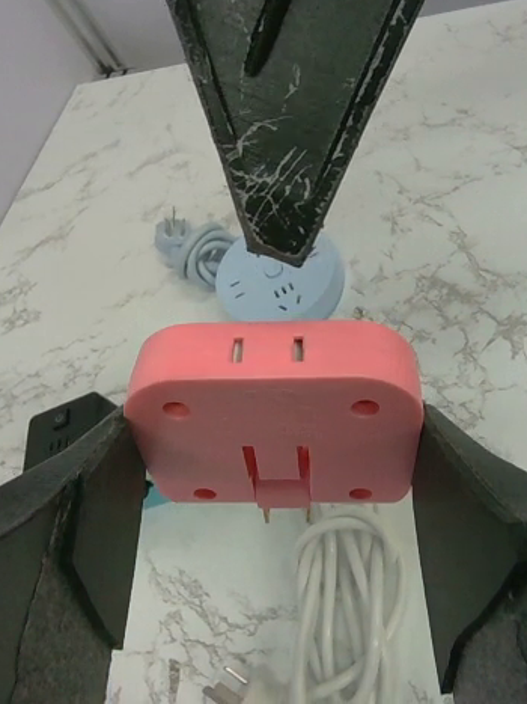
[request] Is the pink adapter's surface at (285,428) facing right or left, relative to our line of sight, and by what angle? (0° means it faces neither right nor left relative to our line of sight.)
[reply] left by 2 degrees
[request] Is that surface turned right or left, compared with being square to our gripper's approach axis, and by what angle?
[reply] left by 1 degree
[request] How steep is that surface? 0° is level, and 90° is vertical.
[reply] 76 degrees
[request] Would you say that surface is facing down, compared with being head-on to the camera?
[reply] yes
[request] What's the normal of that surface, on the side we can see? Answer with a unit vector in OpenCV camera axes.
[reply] (-0.05, 0.72, -0.69)
